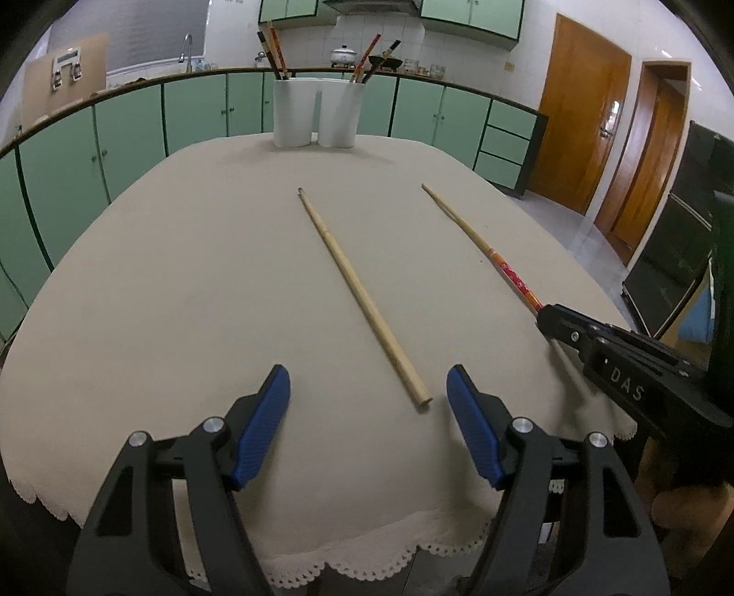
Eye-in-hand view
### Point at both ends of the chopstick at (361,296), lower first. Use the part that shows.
(425,404) and (298,188)

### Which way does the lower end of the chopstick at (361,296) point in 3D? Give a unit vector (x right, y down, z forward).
[0.40, 0.67, -0.62]

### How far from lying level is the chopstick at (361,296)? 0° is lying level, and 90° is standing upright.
1 deg.

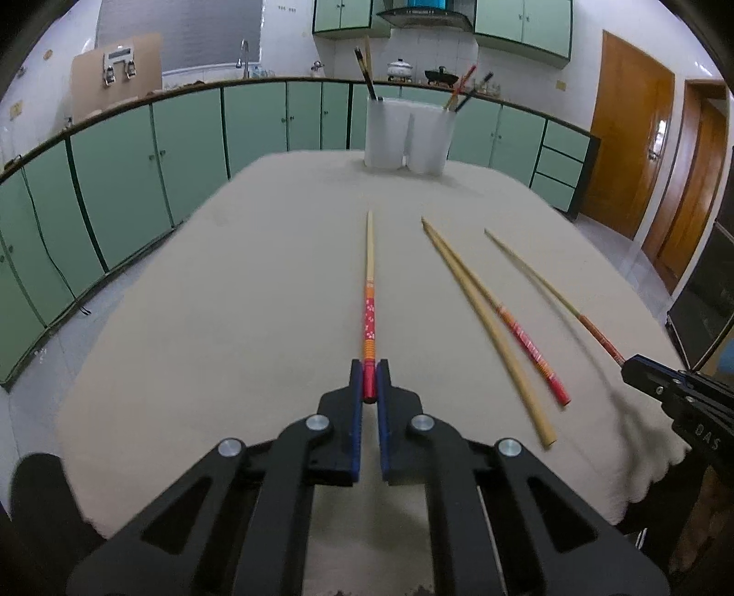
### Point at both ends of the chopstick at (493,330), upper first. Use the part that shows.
(421,218) and (550,446)

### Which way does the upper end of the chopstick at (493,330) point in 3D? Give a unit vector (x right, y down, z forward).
[-0.16, -0.66, 0.73]

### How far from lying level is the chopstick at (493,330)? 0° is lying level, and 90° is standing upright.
0 deg.

